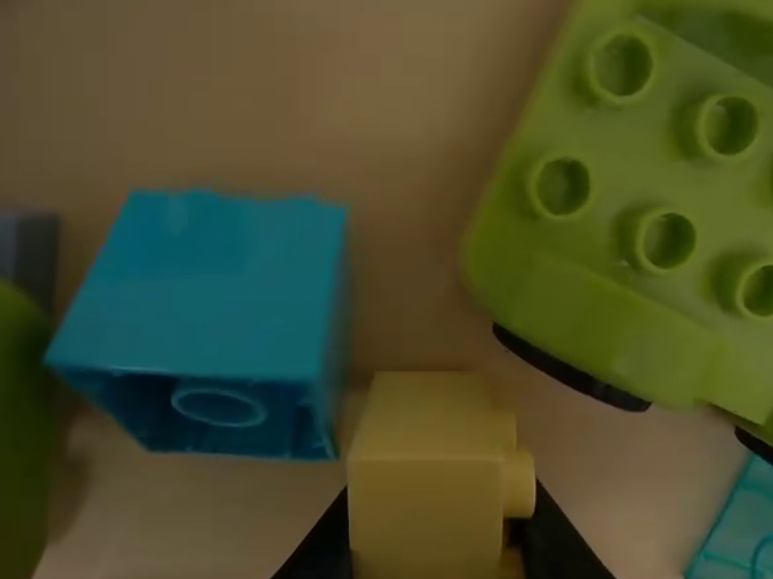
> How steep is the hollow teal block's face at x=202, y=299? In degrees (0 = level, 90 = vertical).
40°.
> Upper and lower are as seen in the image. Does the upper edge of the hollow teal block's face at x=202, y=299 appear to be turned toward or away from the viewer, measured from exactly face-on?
Away.
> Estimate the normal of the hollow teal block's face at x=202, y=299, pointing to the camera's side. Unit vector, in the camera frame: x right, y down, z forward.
x=0.04, y=-0.52, z=-0.85
